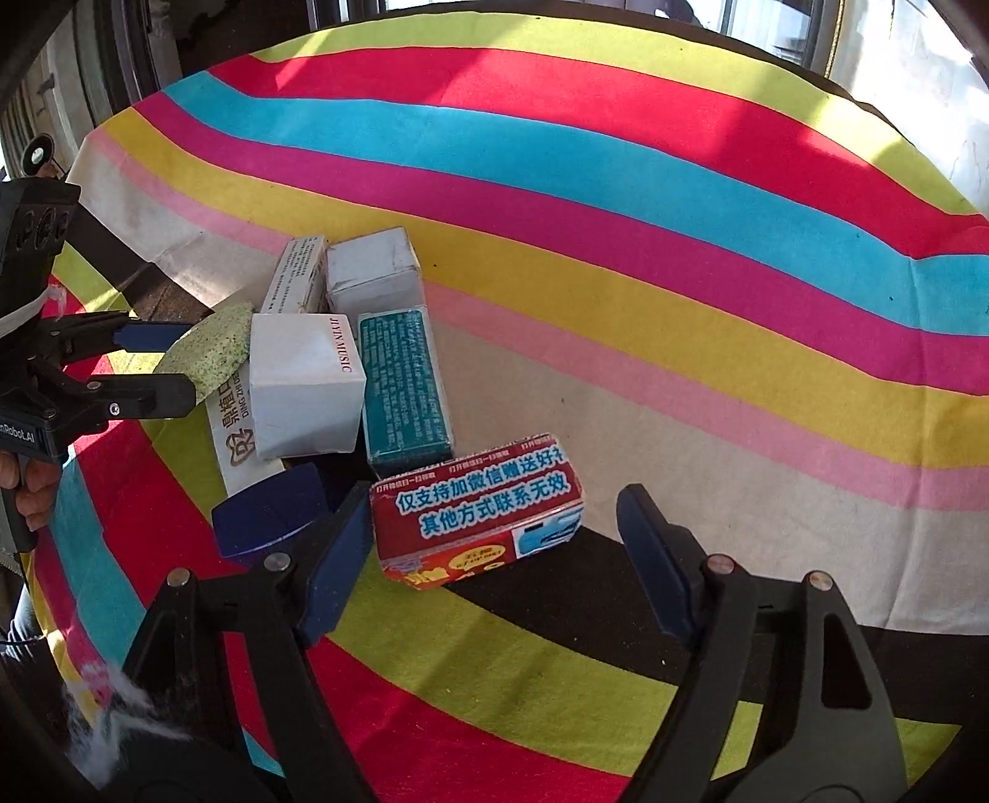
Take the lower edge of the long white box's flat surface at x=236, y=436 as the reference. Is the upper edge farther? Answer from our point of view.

yes

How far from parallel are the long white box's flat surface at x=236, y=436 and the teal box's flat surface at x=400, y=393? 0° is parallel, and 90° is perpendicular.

5°

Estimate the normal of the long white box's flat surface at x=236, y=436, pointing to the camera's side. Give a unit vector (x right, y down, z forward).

[-0.05, -0.49, -0.87]

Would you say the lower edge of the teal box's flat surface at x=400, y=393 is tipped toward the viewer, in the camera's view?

yes

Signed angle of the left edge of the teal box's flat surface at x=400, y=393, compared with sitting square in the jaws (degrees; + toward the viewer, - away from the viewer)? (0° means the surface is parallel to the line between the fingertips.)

2

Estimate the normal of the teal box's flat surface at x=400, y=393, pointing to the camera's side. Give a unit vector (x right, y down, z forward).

[0.02, -0.53, -0.85]

